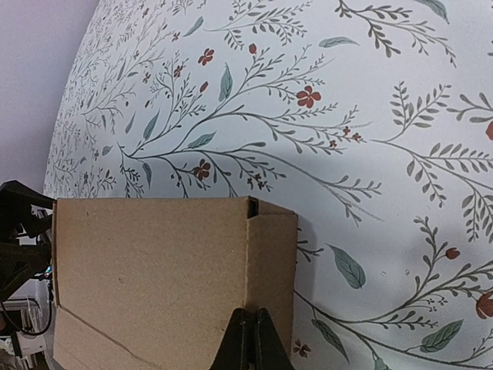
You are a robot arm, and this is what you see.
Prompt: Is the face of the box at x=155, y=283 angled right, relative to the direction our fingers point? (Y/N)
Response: N

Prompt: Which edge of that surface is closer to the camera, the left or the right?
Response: Right.

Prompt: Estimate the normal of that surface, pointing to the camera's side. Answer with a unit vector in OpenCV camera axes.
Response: (-0.46, -0.13, -0.88)

